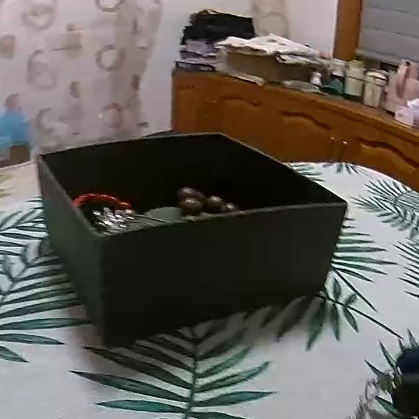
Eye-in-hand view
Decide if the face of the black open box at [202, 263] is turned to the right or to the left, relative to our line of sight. Right
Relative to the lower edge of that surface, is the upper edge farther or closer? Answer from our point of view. Closer
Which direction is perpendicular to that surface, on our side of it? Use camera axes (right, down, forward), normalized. x=0.48, y=0.41, z=-0.77
